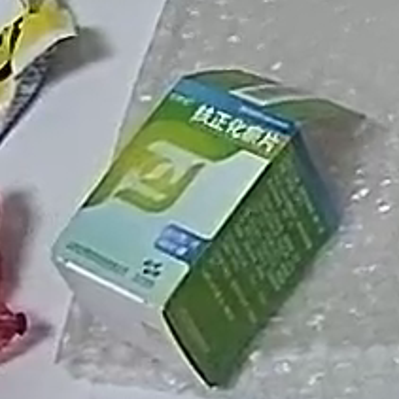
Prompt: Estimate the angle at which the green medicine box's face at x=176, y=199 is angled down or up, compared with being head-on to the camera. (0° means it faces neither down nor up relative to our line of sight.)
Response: 37 deg up.

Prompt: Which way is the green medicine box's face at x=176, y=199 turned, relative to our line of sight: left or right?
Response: Left.

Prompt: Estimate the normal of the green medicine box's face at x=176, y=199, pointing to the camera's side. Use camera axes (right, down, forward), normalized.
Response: (-0.29, -0.58, -0.76)

